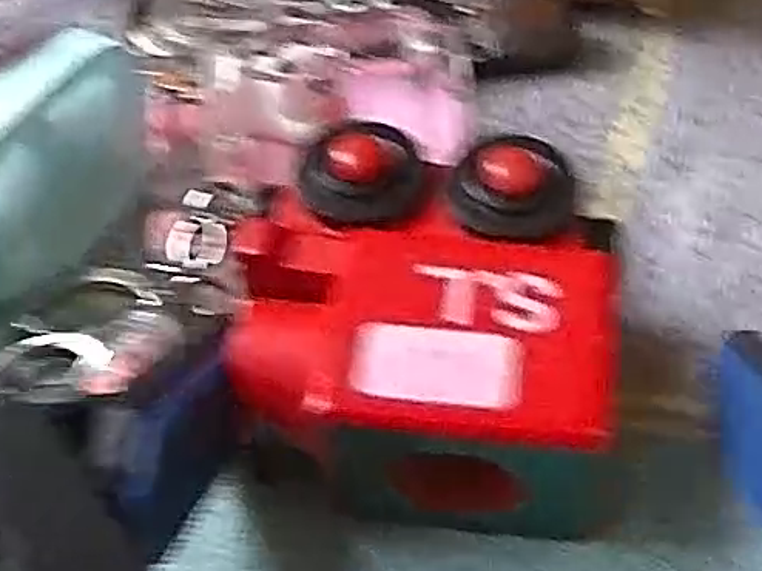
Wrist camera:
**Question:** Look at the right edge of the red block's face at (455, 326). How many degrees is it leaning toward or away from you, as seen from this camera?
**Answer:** 0°

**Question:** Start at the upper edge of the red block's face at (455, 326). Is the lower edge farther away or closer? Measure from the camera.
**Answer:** closer

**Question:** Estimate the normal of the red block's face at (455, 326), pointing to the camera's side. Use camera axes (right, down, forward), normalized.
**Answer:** x=-0.05, y=-0.59, z=-0.80

